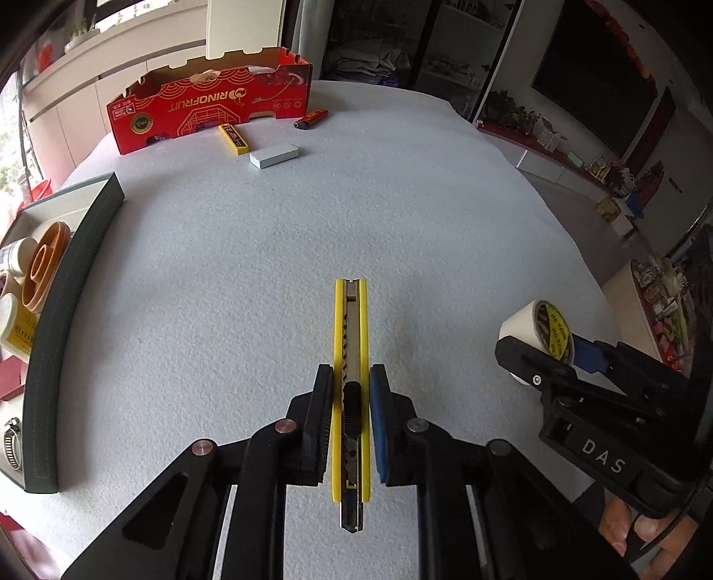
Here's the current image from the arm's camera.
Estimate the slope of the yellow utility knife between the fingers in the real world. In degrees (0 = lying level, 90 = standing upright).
2°
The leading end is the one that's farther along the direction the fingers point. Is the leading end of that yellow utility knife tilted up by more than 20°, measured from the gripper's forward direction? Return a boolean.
True
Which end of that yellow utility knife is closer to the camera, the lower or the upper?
The lower end
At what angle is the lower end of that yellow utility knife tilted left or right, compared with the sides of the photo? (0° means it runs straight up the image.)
0°
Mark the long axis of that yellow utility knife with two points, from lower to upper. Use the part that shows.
column 351, row 533 and column 351, row 278
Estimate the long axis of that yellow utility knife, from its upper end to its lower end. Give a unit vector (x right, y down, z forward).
[0.01, 0.81, -0.58]
